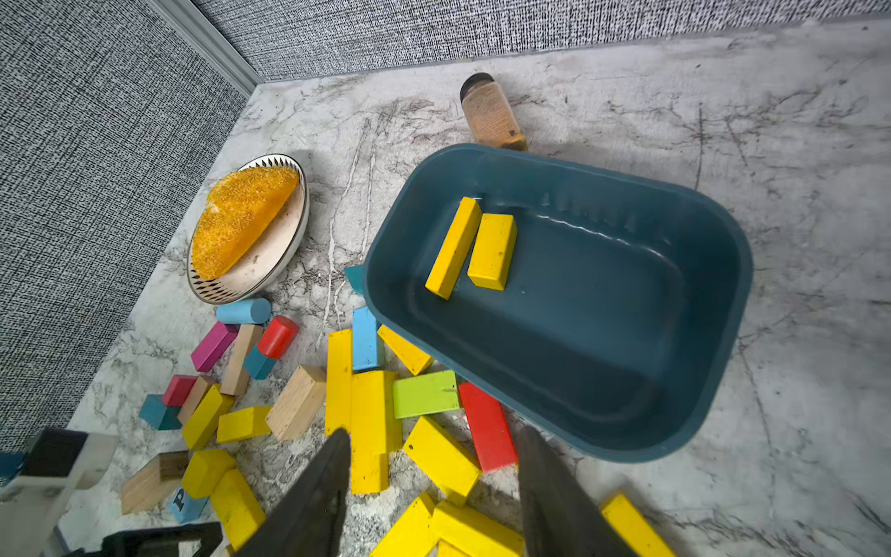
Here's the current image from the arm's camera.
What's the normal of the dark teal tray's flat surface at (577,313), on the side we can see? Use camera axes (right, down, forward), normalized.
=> (-0.33, -0.33, -0.88)
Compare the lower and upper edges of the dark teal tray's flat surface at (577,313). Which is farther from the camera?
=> Upper.
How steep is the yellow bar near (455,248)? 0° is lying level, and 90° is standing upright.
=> 0 degrees.
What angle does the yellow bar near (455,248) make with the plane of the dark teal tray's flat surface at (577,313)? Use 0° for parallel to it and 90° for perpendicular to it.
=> 0 degrees.
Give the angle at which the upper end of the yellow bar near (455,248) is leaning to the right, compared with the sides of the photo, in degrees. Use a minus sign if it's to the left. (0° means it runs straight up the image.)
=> 23
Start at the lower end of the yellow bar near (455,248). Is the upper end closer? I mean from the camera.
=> Nope.
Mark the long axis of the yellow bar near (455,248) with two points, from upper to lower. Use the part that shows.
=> (475,200) and (435,294)
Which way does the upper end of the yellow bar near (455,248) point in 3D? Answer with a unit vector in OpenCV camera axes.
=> (0.41, -0.89, 0.19)
